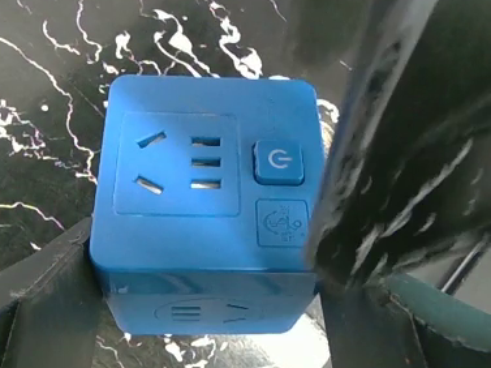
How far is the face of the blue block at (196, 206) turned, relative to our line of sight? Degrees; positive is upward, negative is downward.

27

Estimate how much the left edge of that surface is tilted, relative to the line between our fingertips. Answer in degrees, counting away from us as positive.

-3

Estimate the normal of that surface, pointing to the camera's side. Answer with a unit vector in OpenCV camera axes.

(0.09, -0.49, -0.87)

